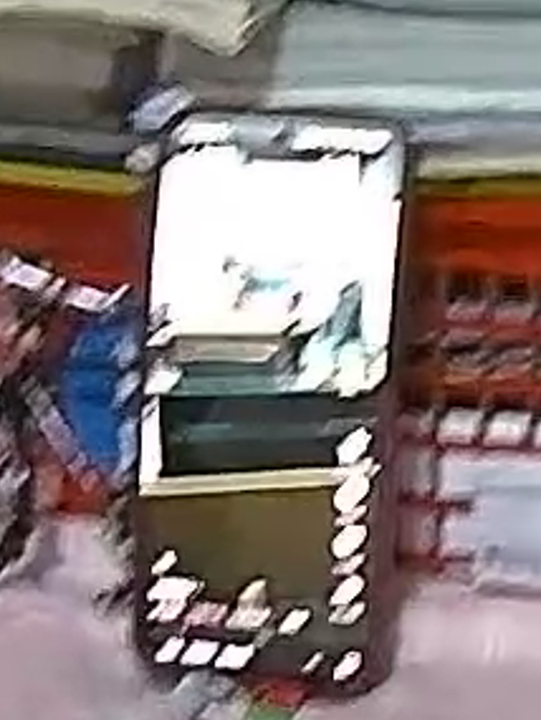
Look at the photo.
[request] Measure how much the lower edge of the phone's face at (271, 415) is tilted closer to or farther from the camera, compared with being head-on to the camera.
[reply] 3 degrees farther
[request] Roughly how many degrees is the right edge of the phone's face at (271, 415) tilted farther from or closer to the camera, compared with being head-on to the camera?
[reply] 18 degrees closer
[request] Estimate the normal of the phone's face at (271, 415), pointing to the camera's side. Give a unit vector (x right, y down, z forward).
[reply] [-0.31, 0.02, -0.95]
